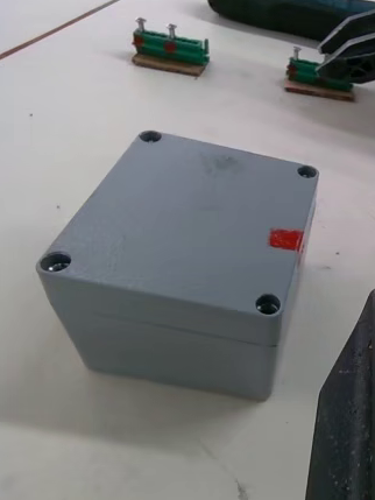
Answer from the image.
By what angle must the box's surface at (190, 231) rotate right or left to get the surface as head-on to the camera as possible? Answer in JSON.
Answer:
{"turn": "right", "degrees": 3}
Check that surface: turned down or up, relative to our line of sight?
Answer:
up
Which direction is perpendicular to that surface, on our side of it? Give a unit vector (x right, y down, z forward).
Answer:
x=-0.05, y=-0.68, z=-0.73
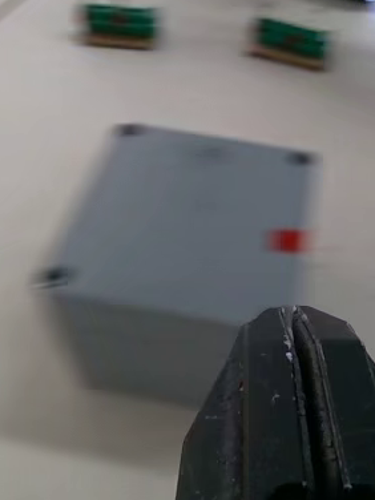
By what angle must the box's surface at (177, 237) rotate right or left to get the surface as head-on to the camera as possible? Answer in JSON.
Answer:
{"turn": "right", "degrees": 2}
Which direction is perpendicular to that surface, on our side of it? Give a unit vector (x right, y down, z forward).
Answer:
x=-0.01, y=-0.66, z=-0.75
